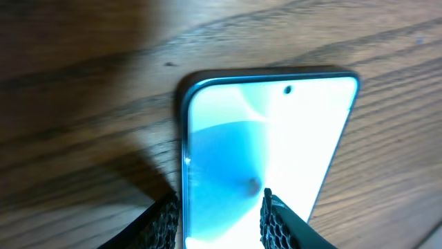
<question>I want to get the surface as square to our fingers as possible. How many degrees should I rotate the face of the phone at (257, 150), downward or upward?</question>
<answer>turn it up by 4°</answer>
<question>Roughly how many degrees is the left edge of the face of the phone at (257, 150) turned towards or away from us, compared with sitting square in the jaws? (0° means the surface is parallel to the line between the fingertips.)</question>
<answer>towards by 21°</answer>
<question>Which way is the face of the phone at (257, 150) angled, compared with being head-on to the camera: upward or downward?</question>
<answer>down</answer>
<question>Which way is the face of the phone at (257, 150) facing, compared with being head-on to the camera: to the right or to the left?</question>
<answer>right</answer>
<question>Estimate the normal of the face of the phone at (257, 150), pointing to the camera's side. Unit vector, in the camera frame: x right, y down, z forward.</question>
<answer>[0.35, 0.47, -0.81]</answer>
